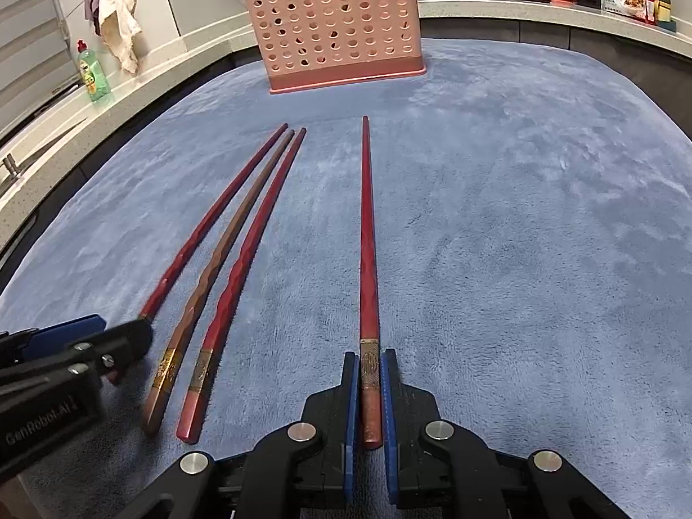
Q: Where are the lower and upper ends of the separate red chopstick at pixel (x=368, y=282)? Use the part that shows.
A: (x=371, y=449) and (x=365, y=116)
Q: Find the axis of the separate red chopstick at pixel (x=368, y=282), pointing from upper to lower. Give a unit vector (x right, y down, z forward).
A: (-0.03, 0.72, -0.69)
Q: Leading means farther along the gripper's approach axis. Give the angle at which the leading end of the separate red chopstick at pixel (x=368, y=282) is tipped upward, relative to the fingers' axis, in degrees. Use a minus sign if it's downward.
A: 34
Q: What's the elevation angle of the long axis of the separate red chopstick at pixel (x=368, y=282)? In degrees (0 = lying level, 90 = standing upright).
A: 0°
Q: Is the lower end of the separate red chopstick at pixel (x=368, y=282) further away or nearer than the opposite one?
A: Nearer
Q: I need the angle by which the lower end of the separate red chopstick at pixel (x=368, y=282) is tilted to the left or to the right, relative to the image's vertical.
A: 1° right
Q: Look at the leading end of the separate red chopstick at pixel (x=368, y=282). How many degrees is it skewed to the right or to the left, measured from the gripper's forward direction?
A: 1° left
